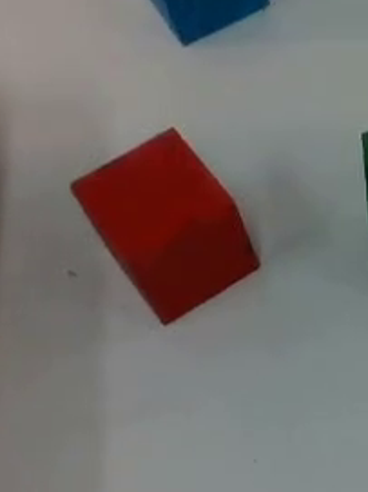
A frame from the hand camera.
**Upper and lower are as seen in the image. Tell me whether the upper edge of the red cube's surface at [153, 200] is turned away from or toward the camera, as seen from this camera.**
Away.

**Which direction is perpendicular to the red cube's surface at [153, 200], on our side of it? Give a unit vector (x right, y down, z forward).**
x=-0.26, y=-0.55, z=-0.79

